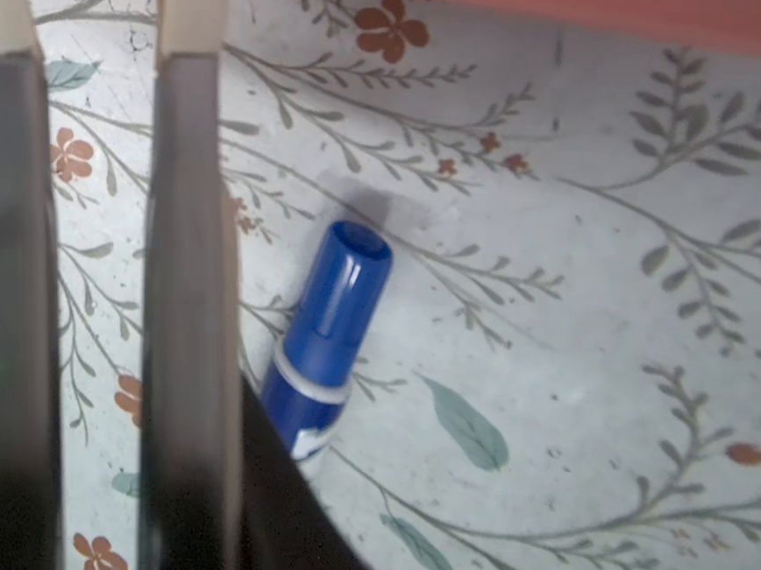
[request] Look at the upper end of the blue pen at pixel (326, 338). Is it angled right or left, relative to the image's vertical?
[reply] right
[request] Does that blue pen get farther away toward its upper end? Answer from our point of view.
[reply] no
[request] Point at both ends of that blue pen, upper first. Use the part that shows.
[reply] (363, 225) and (284, 461)
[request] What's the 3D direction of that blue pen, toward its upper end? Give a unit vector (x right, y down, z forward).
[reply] [0.36, -0.83, -0.43]
